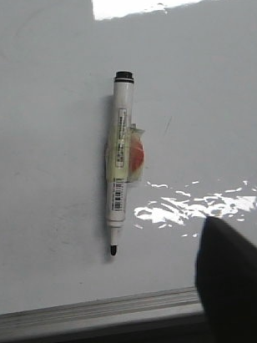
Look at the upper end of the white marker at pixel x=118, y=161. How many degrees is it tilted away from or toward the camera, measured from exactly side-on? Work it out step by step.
Ends: upper x=123, y=71; lower x=113, y=255
Axis, lower to upper (right, down, forward): [0.06, -1.00, -0.04]
Result: 1° toward the camera
